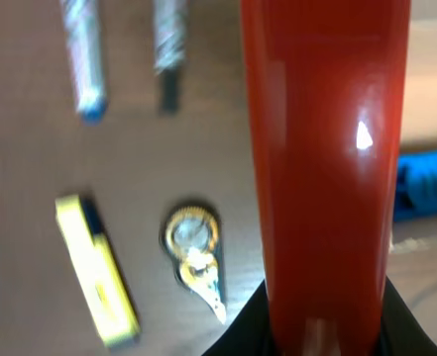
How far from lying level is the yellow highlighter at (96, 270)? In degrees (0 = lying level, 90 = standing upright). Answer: 0°
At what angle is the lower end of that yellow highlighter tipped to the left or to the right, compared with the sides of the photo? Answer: right by 20°
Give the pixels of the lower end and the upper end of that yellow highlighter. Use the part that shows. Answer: (124, 344) and (69, 195)
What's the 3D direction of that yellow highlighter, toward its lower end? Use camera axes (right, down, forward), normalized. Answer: x=0.30, y=0.95, z=-0.02
